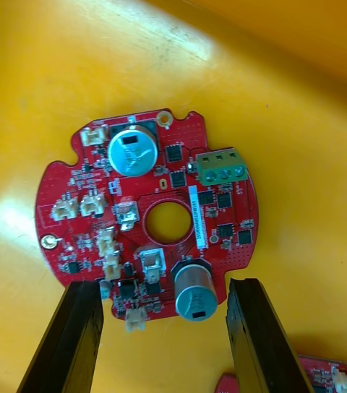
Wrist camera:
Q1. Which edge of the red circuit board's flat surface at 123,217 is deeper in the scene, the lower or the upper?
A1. lower

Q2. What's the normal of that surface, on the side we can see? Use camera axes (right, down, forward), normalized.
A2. (0.03, 0.36, -0.93)

